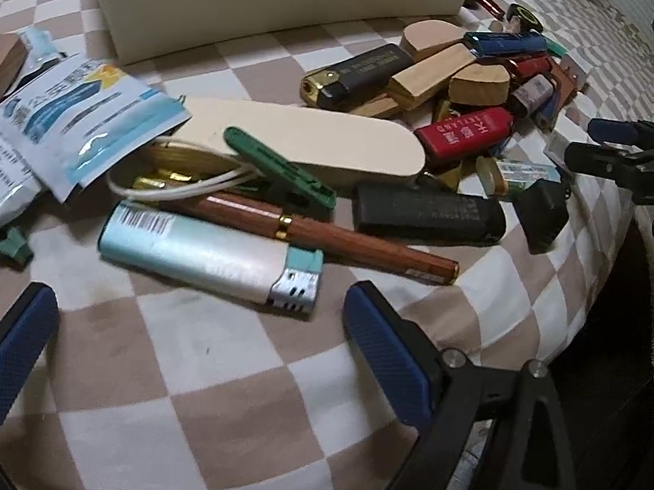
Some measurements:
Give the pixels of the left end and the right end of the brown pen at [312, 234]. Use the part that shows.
[164, 191] and [457, 275]
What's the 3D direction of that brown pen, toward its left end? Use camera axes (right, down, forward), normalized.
x=-0.94, y=-0.27, z=-0.19
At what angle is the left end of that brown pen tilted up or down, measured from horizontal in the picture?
16 deg up.
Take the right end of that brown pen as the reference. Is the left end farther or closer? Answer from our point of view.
Closer.
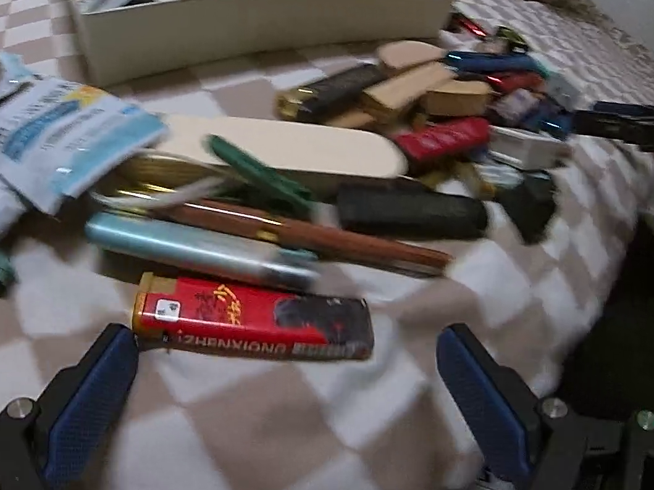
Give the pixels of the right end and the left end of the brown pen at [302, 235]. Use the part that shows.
[449, 268] and [155, 202]
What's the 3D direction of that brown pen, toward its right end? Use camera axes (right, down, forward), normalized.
x=0.95, y=0.21, z=0.22
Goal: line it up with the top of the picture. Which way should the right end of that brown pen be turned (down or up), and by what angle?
Turn it 13 deg up.
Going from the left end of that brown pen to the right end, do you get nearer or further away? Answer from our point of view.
Further away.
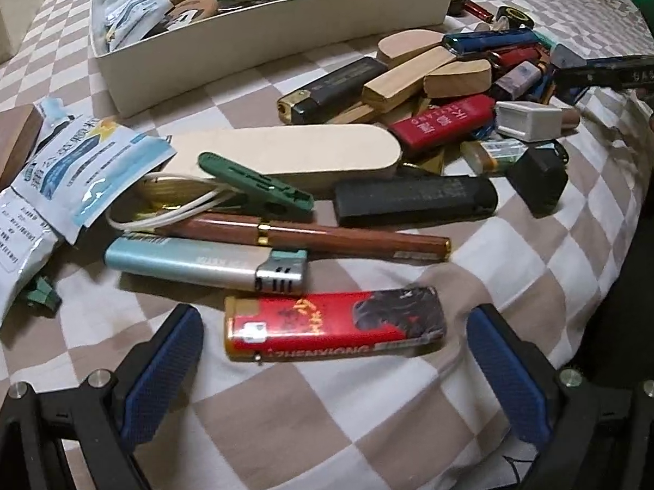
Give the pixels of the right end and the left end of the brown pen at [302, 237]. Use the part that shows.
[451, 251] and [154, 220]
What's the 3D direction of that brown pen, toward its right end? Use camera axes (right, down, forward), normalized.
x=0.99, y=0.10, z=0.06
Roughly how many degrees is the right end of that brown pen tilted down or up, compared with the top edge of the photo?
6 deg down.
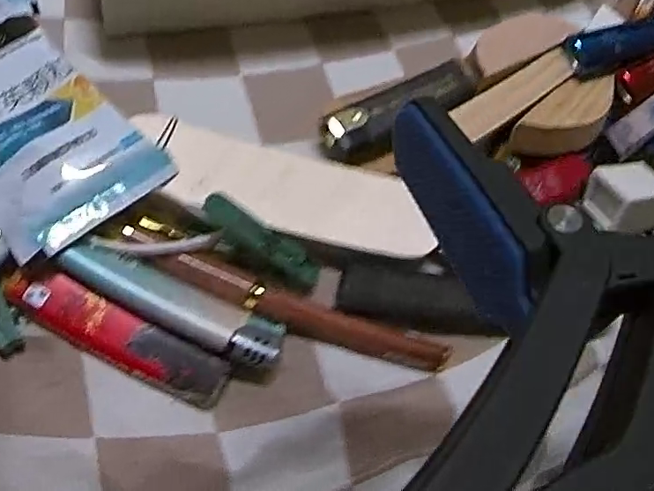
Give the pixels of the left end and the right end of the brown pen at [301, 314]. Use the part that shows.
[160, 251] and [448, 361]
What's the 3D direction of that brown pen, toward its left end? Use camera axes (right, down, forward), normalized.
x=-0.91, y=-0.40, z=-0.15
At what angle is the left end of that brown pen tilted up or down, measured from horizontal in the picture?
21 deg up.
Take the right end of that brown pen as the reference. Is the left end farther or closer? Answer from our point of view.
Closer.
